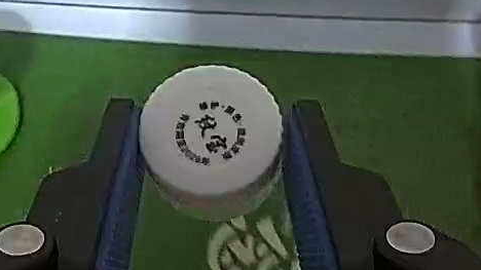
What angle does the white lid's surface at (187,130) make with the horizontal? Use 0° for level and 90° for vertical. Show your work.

Normal (right, down, forward): x=-0.07, y=-0.26, z=-0.96
Up: x=-0.10, y=-0.40, z=-0.91
Result: 9 deg.

